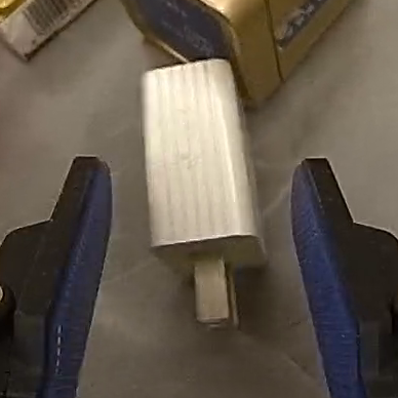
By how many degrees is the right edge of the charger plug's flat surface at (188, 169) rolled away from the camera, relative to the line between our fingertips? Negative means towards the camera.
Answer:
-12
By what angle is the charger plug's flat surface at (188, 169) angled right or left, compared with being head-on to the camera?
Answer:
left by 14°
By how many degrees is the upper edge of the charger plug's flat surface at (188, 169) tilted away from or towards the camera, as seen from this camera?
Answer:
away by 22°
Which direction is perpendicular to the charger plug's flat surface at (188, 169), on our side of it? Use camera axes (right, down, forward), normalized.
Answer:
x=-0.21, y=-0.32, z=-0.93
